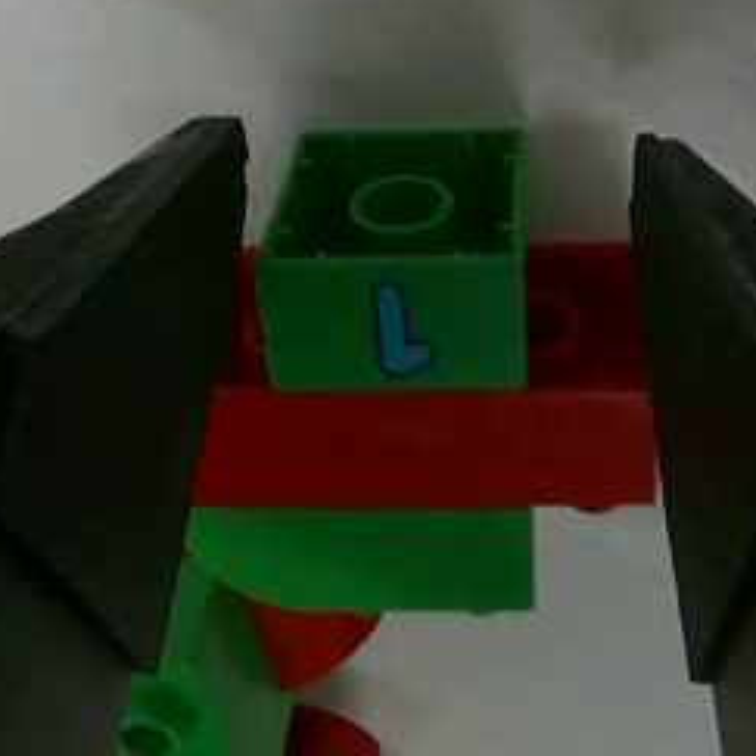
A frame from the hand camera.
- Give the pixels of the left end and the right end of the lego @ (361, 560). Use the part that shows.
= (186, 556) and (534, 564)
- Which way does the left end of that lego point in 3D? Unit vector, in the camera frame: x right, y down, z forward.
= x=-0.99, y=-0.03, z=0.11
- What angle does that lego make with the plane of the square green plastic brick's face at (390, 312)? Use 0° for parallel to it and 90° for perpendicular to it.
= 0 degrees
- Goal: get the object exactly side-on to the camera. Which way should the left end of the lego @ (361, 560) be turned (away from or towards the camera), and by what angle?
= turn it towards the camera by 7 degrees
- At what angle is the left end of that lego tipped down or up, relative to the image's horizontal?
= up by 1 degree
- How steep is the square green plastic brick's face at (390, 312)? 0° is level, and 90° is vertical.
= 1 degree
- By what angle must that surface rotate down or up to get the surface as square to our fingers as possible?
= turn it down by 27 degrees
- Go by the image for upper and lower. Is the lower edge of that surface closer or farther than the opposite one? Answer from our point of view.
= farther
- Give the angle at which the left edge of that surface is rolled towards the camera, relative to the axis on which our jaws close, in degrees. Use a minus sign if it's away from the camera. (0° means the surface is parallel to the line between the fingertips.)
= -1
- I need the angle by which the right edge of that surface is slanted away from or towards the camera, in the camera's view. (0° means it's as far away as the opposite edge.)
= towards by 6 degrees
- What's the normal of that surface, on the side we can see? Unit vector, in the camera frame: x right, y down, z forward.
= x=-0.09, y=0.64, z=-0.76
